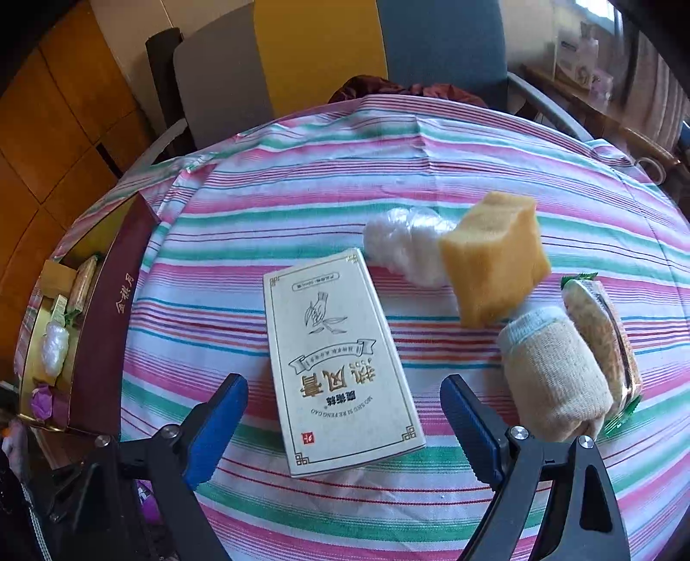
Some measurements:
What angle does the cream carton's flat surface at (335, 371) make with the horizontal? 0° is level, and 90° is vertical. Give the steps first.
Normal (right, down, forward): x=-0.16, y=-0.56, z=-0.81
Up: x=-0.14, y=-0.55, z=-0.83
Result: 2 degrees
